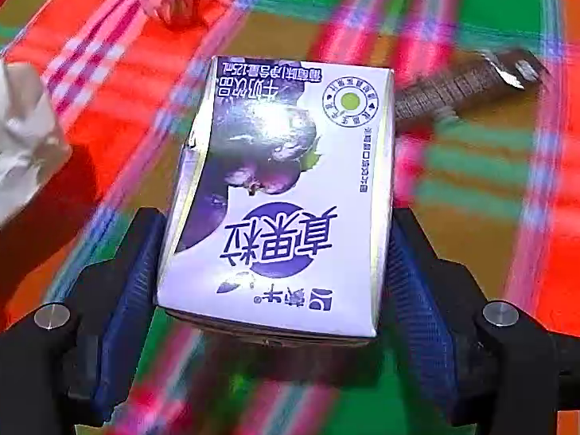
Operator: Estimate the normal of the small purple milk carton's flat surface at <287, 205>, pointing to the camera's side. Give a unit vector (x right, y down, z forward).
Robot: [-0.05, -0.33, -0.94]
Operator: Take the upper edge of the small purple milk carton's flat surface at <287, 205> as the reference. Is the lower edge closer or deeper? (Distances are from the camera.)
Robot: Closer
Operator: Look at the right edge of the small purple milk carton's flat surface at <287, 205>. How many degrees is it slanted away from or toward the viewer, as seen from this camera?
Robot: 3 degrees toward
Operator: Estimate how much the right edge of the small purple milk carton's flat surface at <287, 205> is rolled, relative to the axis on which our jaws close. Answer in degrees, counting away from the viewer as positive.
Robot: -6
